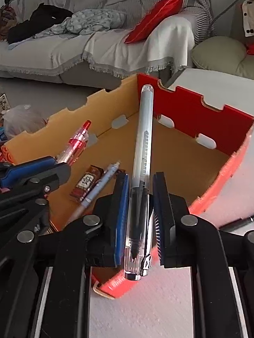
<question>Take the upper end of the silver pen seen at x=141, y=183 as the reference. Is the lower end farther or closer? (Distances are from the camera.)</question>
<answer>Closer</answer>
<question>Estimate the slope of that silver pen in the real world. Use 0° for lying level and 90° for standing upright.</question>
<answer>17 degrees</answer>
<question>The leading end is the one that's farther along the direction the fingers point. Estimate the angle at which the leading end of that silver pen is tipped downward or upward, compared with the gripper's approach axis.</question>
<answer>40 degrees up</answer>
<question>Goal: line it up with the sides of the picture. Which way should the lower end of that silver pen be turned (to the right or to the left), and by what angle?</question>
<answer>Turn it 3 degrees right</answer>
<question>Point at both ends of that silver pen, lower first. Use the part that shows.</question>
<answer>x=136, y=280 and x=146, y=84</answer>
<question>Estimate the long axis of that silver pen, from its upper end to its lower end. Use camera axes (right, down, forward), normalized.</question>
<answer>(-0.08, 0.92, -0.39)</answer>
